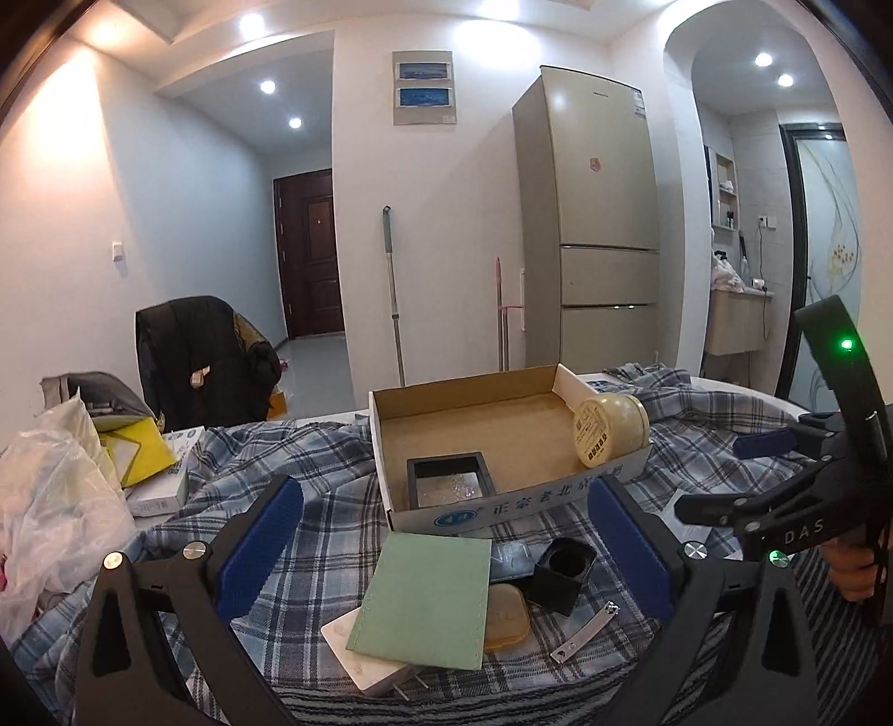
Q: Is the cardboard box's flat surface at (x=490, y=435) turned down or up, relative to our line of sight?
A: Up
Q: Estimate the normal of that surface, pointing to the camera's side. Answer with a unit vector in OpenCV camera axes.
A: x=-0.02, y=-0.92, z=-0.39
